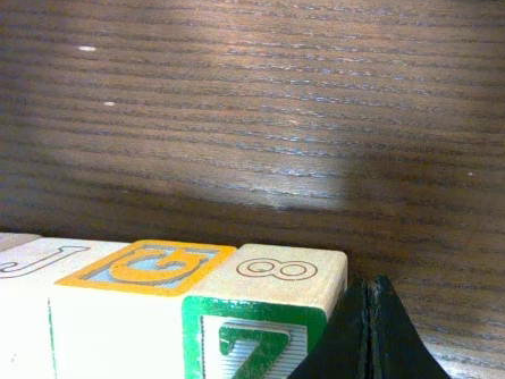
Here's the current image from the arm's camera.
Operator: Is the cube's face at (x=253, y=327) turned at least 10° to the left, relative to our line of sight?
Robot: Yep.
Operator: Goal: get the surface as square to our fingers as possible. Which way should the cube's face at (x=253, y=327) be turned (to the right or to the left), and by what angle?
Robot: Turn it to the right by 3°.
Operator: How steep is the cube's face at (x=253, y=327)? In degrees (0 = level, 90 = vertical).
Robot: 7°.
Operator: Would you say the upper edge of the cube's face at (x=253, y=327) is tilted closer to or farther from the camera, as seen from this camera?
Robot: Closer to the camera.
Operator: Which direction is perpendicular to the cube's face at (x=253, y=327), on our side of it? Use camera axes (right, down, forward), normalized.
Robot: (-0.33, 0.18, -0.92)
